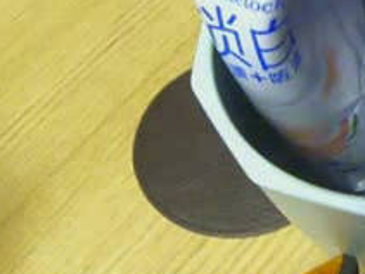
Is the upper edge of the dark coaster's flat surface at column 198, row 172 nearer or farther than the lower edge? farther
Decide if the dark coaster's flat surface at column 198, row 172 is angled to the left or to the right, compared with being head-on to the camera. left
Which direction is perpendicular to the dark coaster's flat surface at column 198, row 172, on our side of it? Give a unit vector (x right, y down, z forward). (-0.35, -0.43, -0.83)
